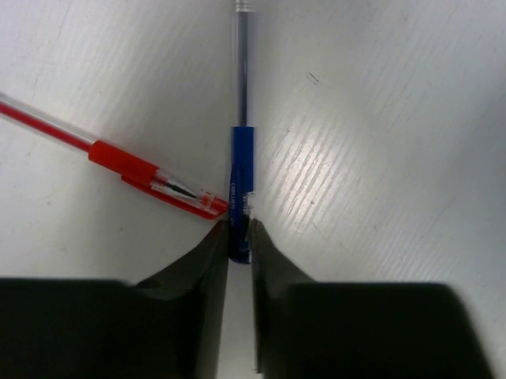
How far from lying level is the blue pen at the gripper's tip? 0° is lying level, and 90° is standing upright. 6 degrees
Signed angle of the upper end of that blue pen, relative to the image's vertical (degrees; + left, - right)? 0
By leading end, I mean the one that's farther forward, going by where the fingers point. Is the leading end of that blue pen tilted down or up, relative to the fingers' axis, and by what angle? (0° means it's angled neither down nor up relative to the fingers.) Up by 42 degrees
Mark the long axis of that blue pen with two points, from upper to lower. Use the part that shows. (242, 0) and (240, 263)
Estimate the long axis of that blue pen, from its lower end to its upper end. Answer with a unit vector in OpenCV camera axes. [0.01, -1.00, -0.04]
